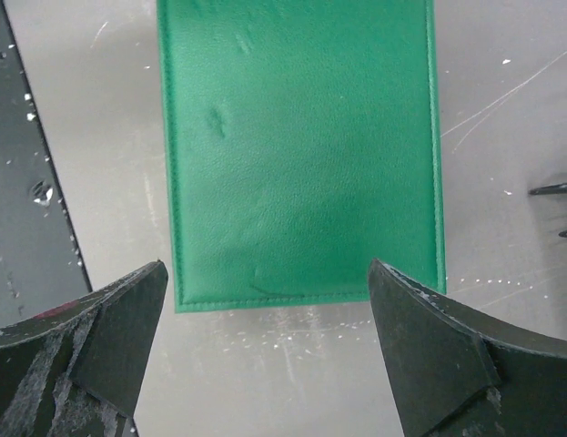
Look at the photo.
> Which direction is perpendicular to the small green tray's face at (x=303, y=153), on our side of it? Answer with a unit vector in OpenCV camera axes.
(0.05, 0.05, -1.00)
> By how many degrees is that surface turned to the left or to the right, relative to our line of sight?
6° right
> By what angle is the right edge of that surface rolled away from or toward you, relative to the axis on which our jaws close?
1° away
